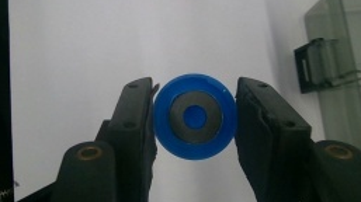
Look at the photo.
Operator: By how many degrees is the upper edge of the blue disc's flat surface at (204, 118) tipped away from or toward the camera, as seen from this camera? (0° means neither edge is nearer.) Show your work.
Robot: Normal (right, down, forward): [0.07, 0.07, -1.00]
Result: 7° toward
